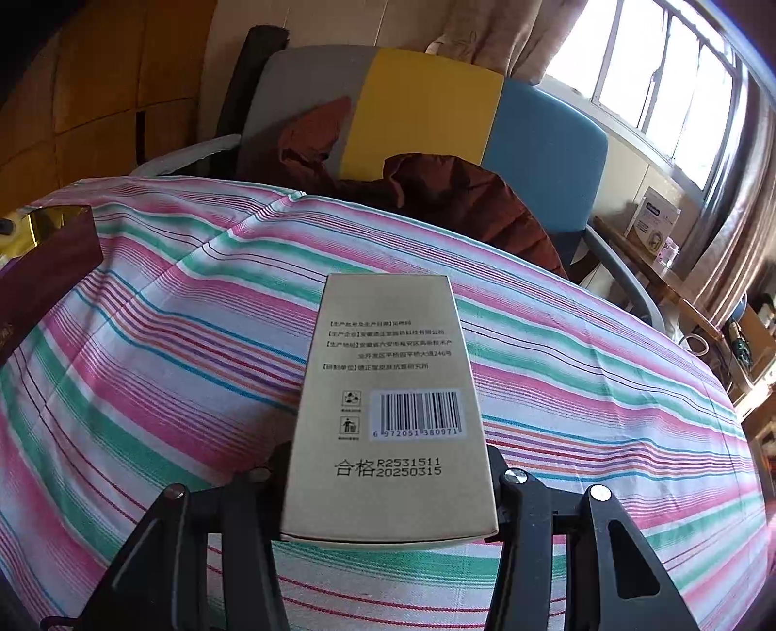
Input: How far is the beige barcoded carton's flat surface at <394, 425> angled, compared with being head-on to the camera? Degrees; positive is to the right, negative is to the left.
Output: 1
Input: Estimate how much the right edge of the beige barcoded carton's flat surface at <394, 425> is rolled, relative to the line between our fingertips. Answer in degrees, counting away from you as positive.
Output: -1
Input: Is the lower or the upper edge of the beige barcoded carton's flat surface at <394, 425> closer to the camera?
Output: The lower edge.
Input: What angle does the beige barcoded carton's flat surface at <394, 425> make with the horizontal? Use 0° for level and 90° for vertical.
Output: 15°.
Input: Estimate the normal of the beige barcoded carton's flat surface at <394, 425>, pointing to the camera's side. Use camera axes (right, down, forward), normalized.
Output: (0.00, -0.70, -0.71)
